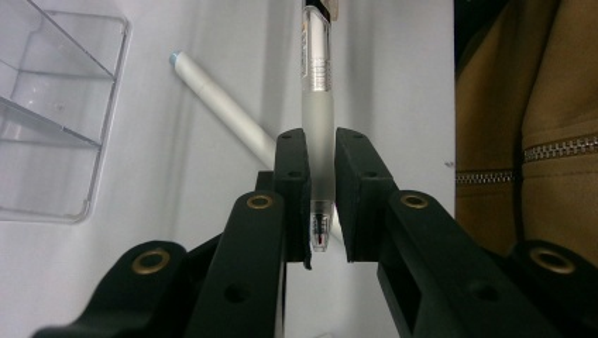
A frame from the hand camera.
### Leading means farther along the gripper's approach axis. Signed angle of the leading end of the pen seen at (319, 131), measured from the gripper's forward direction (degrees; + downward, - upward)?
-66

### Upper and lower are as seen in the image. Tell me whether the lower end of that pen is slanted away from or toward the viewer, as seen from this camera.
Toward

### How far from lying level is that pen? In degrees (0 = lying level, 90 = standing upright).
5 deg

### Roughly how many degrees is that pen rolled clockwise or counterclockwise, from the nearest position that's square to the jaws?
3 deg CCW

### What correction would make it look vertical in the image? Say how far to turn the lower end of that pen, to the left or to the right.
Turn it 4 deg left

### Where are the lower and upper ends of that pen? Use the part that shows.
(326, 251) and (310, 0)

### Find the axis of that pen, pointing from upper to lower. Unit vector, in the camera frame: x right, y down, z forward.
(0.05, 0.99, -0.12)

